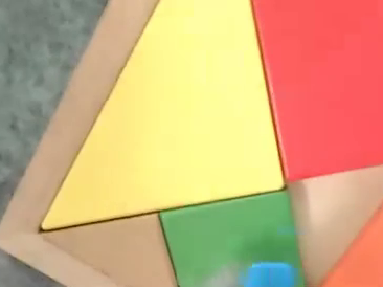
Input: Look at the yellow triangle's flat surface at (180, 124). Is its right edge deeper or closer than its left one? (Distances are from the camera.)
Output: Closer
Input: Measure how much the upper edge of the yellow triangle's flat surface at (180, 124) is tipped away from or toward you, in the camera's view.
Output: 6 degrees toward
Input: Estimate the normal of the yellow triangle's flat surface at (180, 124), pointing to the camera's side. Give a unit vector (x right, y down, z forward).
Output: (-0.22, 0.13, -0.97)
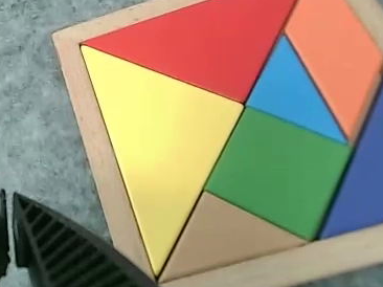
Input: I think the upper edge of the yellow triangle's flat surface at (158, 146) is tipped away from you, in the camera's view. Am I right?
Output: Yes
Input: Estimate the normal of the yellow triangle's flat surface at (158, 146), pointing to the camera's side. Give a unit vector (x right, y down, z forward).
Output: (0.03, -0.38, -0.92)
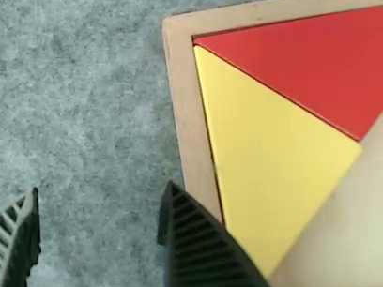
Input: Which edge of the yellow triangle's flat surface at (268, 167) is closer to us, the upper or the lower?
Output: Lower
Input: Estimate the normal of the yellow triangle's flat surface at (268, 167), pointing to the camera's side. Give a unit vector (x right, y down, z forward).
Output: (0.06, -0.23, -0.97)
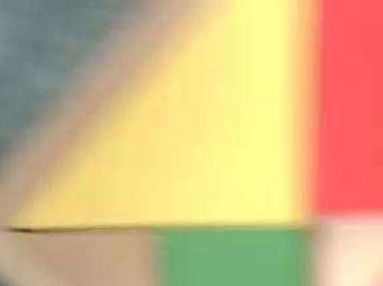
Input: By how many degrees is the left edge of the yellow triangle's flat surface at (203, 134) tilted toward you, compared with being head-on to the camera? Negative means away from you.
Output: -15
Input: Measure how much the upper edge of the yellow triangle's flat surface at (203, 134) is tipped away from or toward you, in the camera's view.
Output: 2 degrees away
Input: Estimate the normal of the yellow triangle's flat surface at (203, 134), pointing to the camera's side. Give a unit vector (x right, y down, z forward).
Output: (-0.28, -0.02, -0.96)
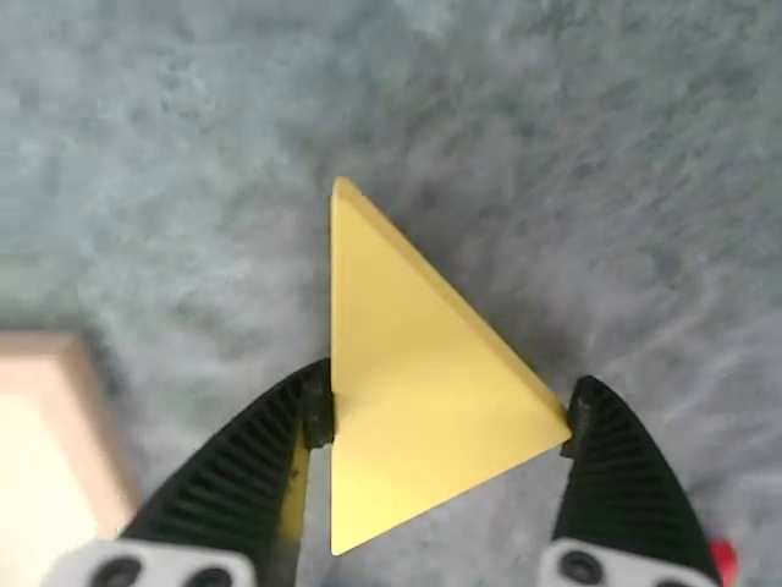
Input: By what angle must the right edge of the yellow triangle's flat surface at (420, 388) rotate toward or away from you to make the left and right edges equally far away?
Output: Turn it 3 degrees away from me
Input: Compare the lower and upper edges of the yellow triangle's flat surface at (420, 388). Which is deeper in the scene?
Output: Lower
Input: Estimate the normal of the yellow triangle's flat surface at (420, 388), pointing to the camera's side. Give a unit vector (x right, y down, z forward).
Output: (-0.08, 0.46, -0.88)
